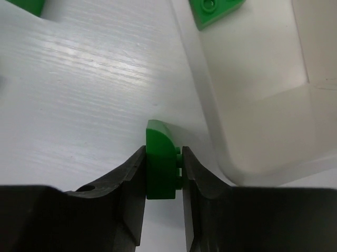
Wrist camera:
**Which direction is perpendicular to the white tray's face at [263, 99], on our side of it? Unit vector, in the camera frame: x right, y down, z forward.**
(-0.01, 0.22, -0.98)

